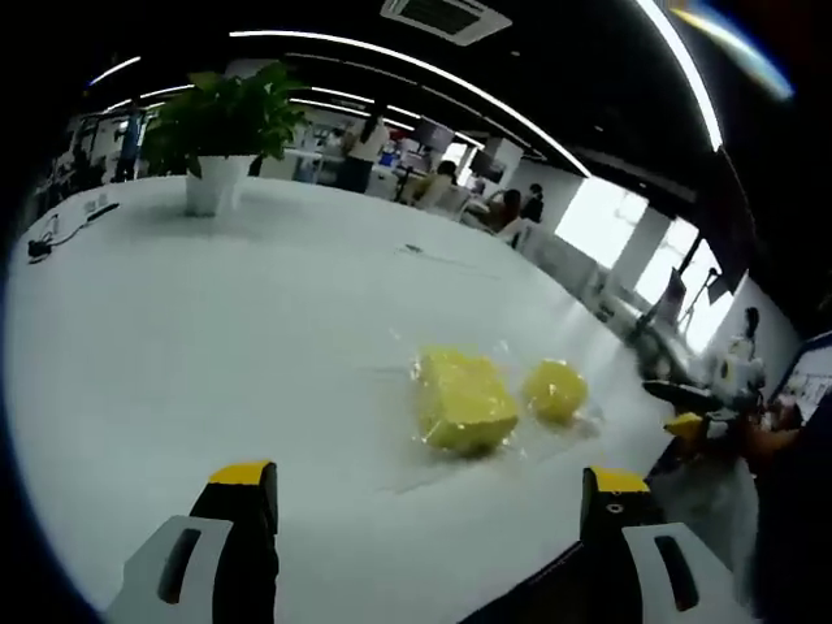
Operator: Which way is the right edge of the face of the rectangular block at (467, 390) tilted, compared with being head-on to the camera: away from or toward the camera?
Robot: Away
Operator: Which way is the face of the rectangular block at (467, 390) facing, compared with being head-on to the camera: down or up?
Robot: Up
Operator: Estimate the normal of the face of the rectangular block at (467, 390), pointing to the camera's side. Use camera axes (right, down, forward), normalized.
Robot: [0.36, -0.79, -0.50]
